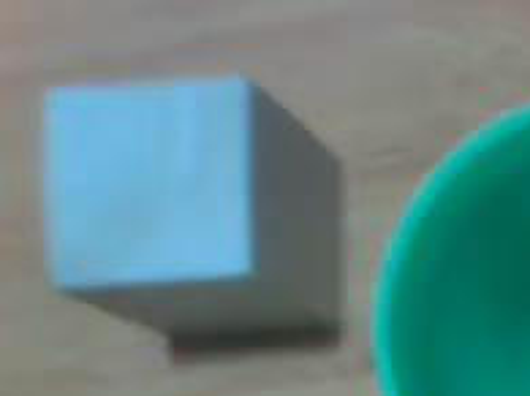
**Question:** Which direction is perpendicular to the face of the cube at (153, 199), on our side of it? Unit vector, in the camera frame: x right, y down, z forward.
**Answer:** [-0.42, -0.30, -0.86]

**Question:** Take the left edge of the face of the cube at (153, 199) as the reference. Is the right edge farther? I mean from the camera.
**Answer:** no

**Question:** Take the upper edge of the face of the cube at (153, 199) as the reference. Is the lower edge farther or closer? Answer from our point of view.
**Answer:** closer

